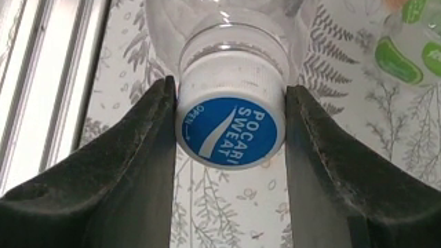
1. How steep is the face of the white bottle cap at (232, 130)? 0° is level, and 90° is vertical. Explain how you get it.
Normal (right, down, forward): (-0.03, 0.65, -0.76)
Up: (0.17, -0.18, -0.97)
Result: 52°
